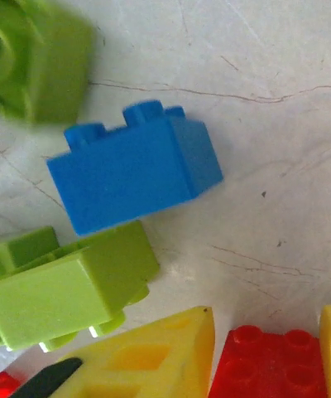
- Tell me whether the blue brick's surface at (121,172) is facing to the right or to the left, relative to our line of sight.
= Left.
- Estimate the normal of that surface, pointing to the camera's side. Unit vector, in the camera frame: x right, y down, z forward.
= (-0.36, 0.19, -0.92)
